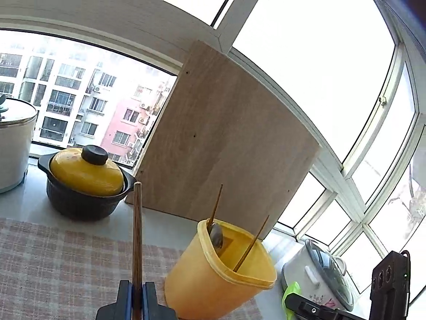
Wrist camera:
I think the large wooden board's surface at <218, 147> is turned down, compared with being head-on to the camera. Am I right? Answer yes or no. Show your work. Normal (right, down, forward): [0.47, 0.36, -0.81]
Result: Yes.
